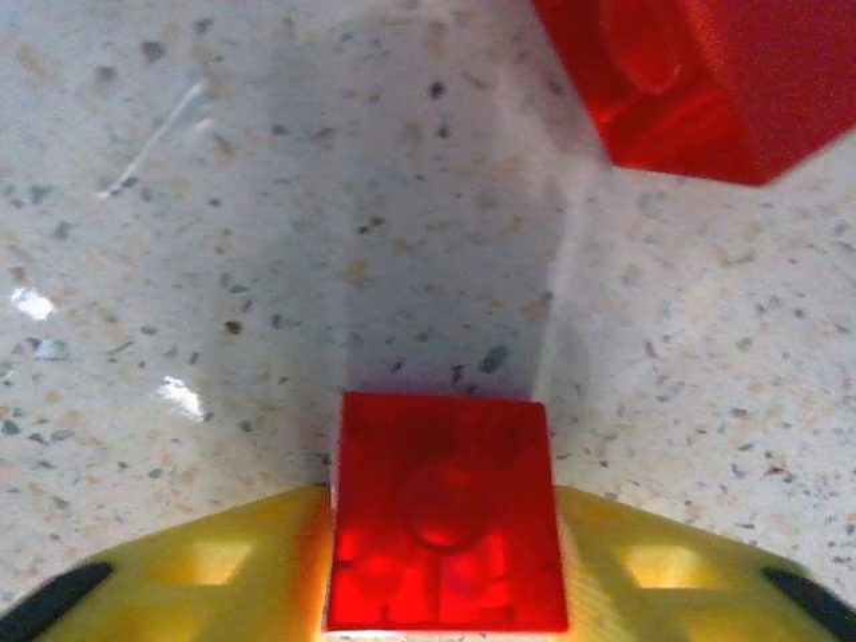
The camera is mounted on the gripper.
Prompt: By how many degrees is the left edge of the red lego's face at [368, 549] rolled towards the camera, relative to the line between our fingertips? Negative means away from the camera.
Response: 7

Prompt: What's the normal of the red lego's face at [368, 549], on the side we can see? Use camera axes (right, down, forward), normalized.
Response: x=0.11, y=-0.37, z=-0.92

